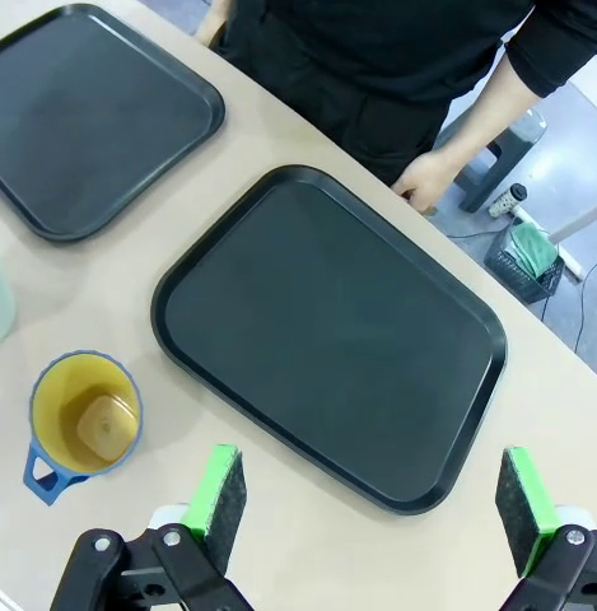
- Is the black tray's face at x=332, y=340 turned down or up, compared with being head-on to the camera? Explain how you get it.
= Normal (right, down, forward): [0.27, -0.33, -0.90]
Result: up
